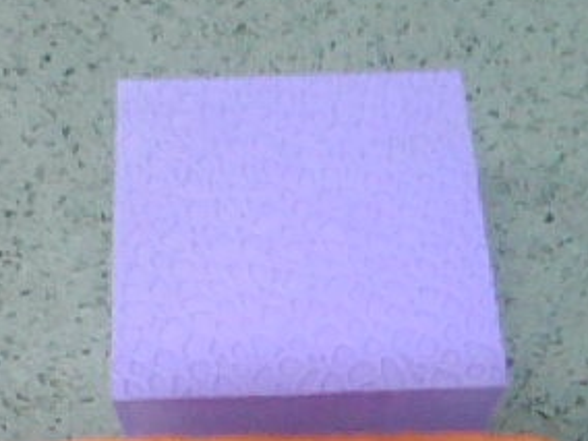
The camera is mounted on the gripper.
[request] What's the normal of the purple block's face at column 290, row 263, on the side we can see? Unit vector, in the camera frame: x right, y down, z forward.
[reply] x=0.01, y=-0.55, z=-0.83
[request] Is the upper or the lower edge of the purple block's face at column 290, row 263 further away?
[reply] upper
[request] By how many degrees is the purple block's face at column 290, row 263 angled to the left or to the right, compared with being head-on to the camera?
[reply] 0°
